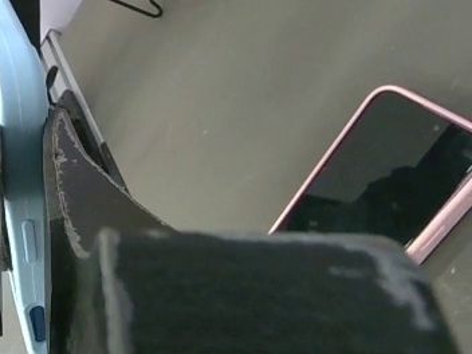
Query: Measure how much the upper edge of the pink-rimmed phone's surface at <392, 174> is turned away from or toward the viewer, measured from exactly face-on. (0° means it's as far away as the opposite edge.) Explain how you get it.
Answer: Normal (right, down, forward): (-0.71, -0.27, -0.65)
Result: 19° away from the viewer
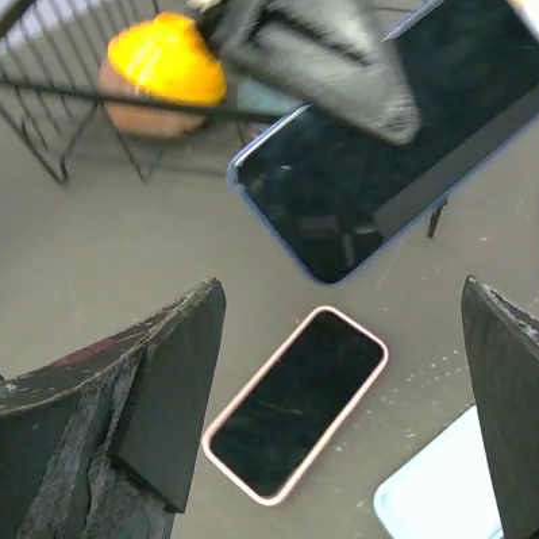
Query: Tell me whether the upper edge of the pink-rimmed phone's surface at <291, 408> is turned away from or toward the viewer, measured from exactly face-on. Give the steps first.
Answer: Normal (right, down, forward): (-0.13, -0.51, -0.85)
Result: away from the viewer
